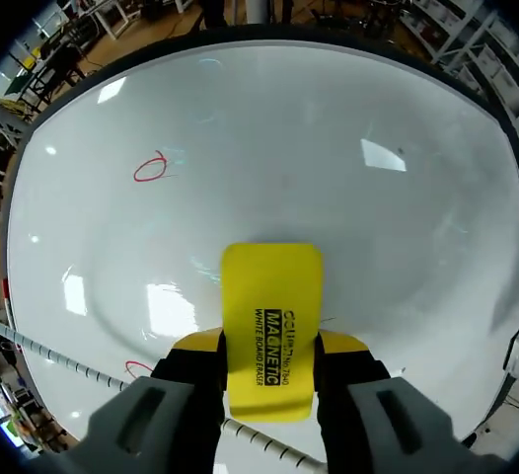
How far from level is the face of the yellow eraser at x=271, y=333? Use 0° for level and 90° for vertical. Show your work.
Normal (right, down, forward): (-0.04, -0.07, -1.00)
Up: (-0.06, -0.09, -0.99)
Result: 2 deg.
